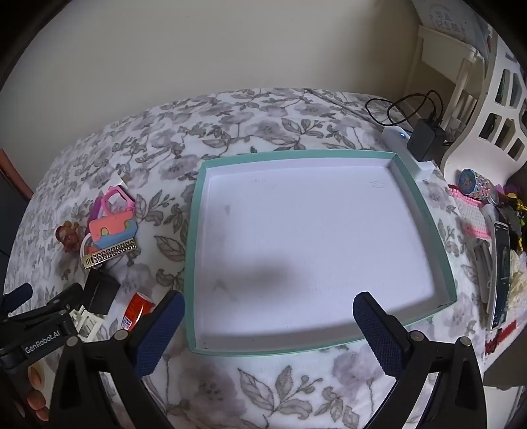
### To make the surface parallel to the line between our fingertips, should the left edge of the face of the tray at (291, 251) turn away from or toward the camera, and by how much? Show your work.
Normal (right, down, forward): [-0.07, -0.53, -0.84]
Line between the fingertips: [1.00, 0.00, -0.02]
Result: turn it 3° toward the camera

